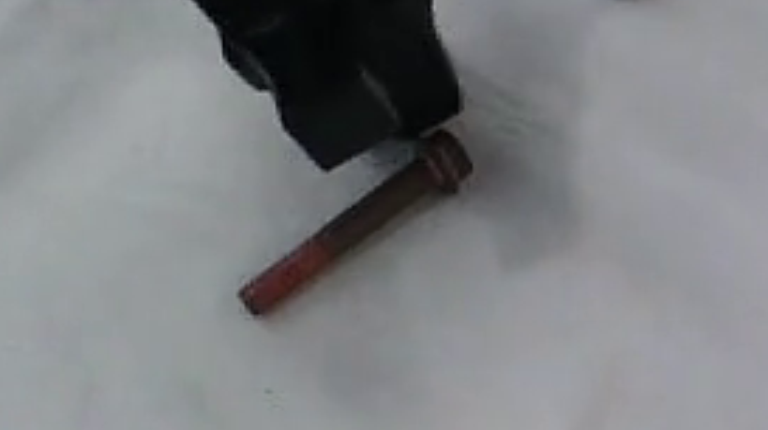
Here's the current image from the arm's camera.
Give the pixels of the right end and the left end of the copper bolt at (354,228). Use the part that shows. (464,148) and (245,307)
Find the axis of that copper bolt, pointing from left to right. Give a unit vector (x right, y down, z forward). (0.78, -0.56, 0.27)
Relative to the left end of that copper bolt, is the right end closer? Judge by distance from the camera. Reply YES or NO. NO
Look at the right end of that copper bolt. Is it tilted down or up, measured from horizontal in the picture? up
